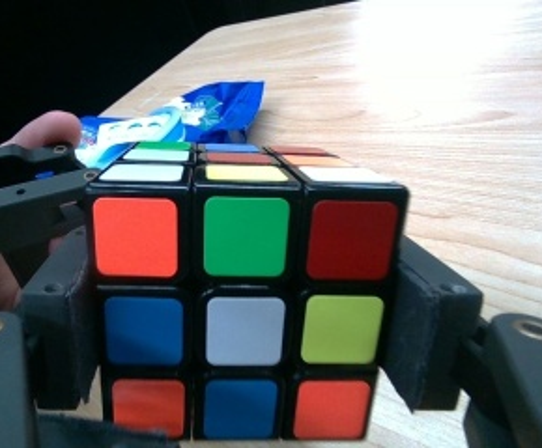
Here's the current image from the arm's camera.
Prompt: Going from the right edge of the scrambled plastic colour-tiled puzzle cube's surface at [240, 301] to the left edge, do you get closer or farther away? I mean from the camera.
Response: closer

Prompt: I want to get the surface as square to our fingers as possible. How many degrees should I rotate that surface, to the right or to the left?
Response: turn it 2 degrees left

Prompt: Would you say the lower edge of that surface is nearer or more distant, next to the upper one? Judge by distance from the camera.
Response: more distant

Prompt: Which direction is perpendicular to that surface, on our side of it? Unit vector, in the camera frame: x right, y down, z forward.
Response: (0.21, 0.26, -0.94)

